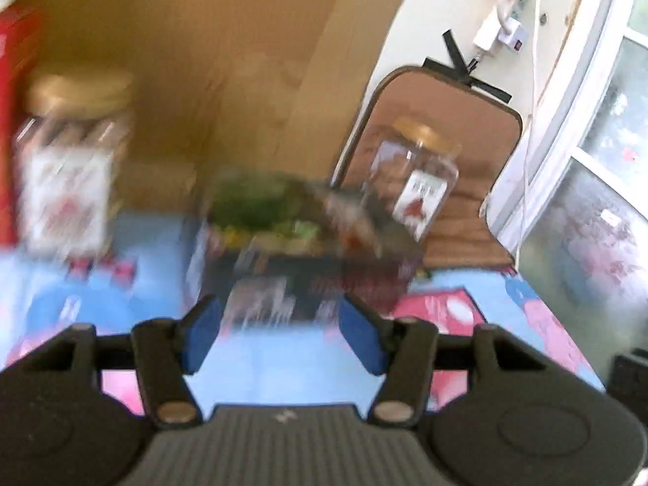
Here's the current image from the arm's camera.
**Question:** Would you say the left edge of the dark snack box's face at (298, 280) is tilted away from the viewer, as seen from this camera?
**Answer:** no

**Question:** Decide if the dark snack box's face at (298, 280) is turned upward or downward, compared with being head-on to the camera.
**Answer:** down

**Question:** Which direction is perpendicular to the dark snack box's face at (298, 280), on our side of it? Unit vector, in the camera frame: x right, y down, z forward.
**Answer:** x=0.40, y=0.57, z=-0.72

